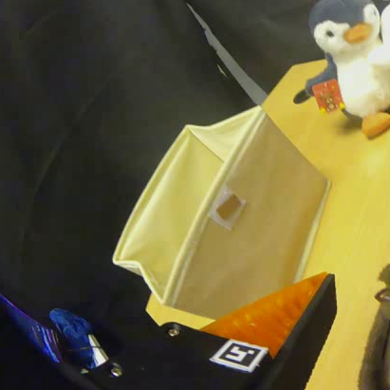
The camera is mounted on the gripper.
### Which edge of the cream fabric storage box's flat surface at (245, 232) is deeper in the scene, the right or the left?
right

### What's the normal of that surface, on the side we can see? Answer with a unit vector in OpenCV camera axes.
(0.51, 0.06, -0.86)

